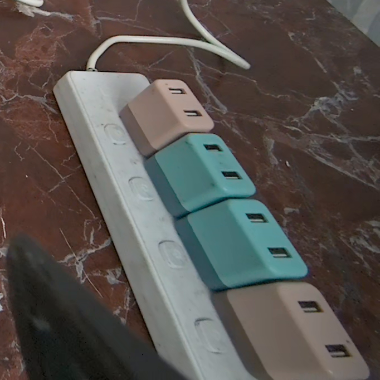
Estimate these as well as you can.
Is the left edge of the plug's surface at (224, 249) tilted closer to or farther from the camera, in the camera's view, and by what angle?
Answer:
Farther from the camera by 42 degrees.
